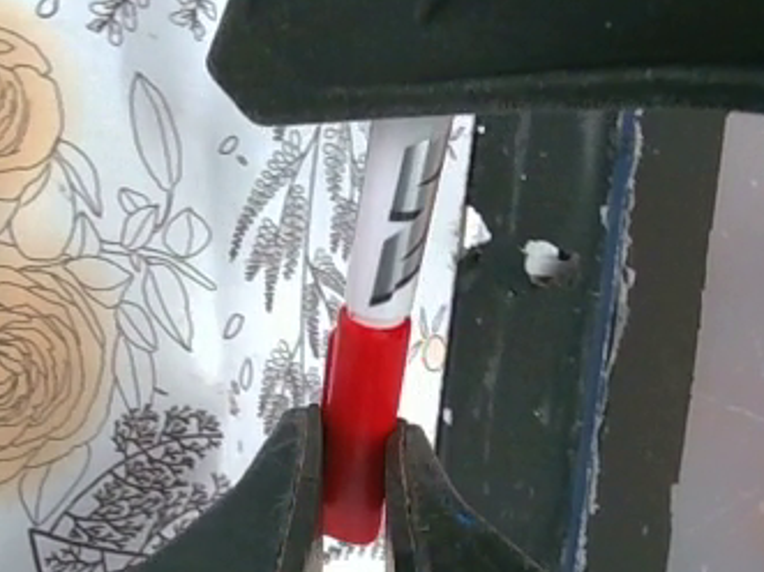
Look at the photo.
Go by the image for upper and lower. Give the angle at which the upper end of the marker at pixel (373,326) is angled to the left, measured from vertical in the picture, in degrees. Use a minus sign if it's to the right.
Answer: -9
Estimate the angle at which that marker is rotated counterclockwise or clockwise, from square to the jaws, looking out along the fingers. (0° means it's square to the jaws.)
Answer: 8° CW
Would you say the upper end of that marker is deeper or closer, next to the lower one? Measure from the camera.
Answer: closer
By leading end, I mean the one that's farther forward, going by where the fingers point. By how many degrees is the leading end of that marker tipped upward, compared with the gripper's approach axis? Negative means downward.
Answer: 70
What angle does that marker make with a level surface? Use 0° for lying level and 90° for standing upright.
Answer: 22°
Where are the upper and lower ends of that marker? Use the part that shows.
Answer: (409,112) and (338,540)
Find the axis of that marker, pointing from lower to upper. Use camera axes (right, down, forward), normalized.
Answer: x=0.14, y=-0.88, z=-0.46
